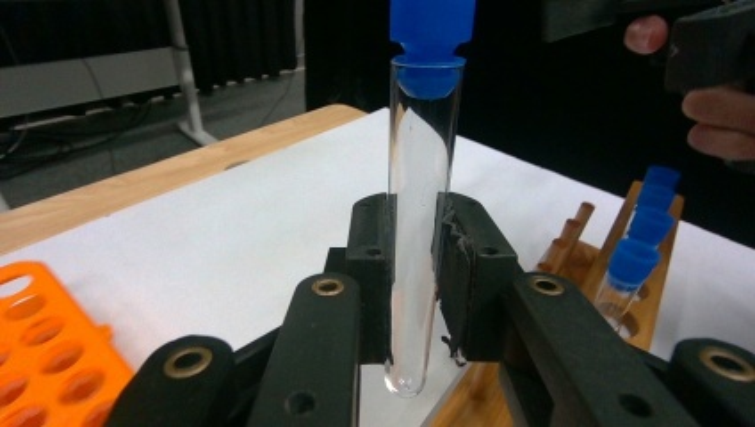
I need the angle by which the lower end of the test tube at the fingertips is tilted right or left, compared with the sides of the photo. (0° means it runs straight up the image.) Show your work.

Ends: lower <406, 396>; upper <425, 58>
Result: left by 3°

